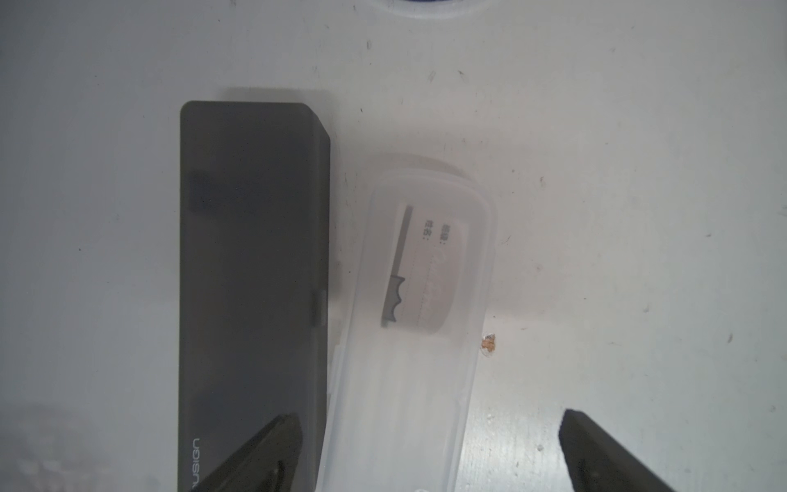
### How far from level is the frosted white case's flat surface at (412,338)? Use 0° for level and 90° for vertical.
0°

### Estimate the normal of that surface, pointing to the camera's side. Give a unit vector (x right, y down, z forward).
[-0.06, -0.03, -1.00]

